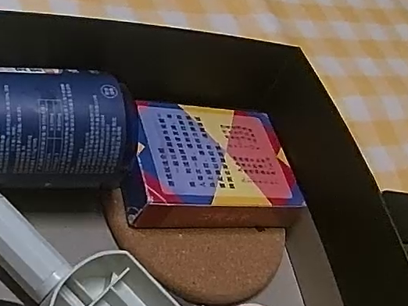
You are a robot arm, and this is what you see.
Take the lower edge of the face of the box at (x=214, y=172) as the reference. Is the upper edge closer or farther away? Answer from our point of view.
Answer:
Farther away.
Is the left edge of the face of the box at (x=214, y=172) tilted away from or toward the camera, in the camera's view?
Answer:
Toward.
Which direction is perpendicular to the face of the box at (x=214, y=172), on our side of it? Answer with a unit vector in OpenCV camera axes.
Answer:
x=0.44, y=-0.62, z=-0.65
